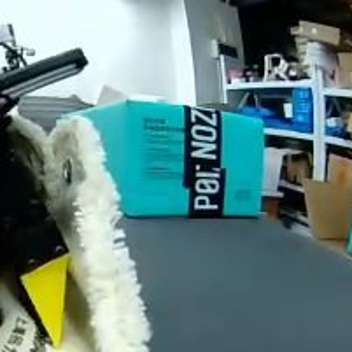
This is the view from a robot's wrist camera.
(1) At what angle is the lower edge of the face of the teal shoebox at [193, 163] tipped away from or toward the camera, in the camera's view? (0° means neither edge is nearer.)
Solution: 6° away.
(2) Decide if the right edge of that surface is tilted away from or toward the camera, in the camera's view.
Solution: Away.
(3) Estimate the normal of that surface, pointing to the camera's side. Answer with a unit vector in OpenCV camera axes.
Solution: x=0.50, y=0.12, z=-0.86
